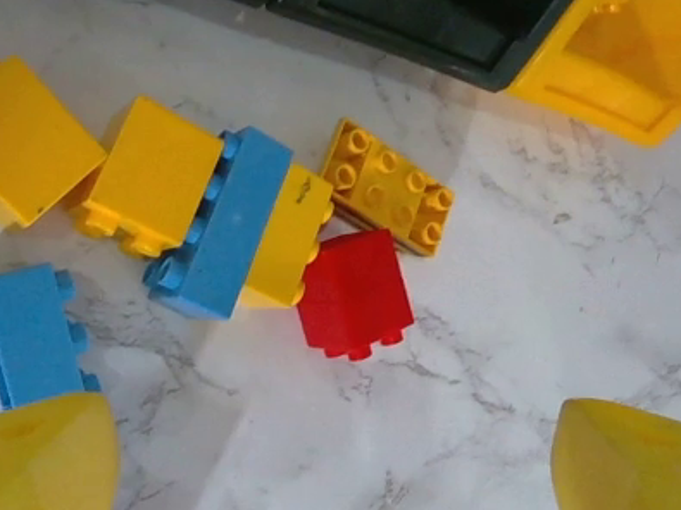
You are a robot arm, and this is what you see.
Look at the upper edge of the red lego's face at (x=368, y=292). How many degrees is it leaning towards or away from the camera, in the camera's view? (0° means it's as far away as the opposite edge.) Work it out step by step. Normal (right, down, forward): x=0.57, y=-0.05, z=-0.82
Result: 0 deg
